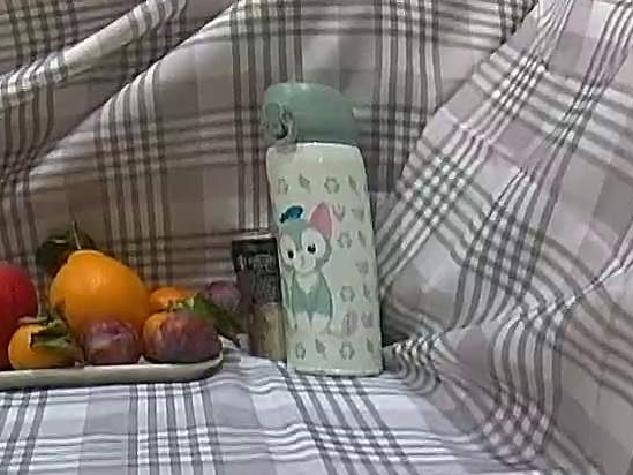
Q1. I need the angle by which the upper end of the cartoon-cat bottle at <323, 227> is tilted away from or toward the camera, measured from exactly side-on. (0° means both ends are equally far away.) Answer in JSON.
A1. {"direction": "away", "degrees": 3}

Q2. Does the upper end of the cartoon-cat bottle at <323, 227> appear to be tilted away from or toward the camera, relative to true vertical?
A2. Away.

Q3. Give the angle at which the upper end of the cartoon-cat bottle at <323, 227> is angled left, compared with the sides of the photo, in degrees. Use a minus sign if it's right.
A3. 6

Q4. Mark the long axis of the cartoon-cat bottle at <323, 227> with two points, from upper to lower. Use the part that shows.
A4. <304, 83> and <332, 374>

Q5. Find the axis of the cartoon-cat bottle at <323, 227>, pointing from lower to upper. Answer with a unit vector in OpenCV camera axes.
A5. [-0.03, -1.00, 0.04]

